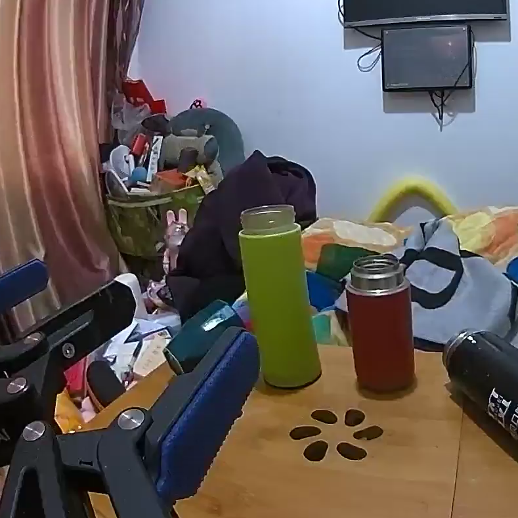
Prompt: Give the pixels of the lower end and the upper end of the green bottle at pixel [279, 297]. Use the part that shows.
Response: [297, 387] and [266, 206]

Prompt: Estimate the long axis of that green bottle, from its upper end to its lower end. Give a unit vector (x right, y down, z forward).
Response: (0.14, 0.96, 0.24)

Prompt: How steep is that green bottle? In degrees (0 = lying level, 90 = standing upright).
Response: 87°

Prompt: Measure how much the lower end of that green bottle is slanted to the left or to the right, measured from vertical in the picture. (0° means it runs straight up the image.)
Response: to the right by 10°

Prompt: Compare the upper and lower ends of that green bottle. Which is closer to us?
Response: the upper end

